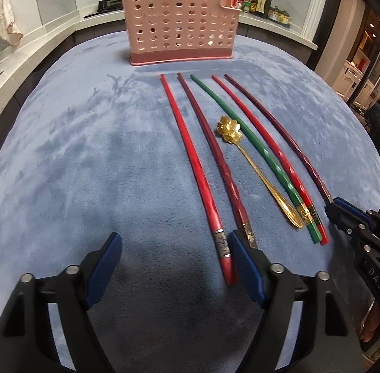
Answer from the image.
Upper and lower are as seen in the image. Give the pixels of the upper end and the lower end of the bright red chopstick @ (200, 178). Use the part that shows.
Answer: (161, 74) and (232, 284)
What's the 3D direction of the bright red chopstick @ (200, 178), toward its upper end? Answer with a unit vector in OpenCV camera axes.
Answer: (-0.27, -0.88, 0.40)
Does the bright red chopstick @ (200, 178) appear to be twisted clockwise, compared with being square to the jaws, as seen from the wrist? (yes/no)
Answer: no
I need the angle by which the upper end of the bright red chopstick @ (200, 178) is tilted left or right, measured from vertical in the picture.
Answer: left by 19°
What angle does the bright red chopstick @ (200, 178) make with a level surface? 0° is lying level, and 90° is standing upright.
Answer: 0°
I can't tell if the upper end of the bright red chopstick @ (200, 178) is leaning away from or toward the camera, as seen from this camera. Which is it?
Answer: away from the camera
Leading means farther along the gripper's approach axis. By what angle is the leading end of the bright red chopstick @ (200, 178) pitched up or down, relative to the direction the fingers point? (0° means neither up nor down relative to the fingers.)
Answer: up by 49°
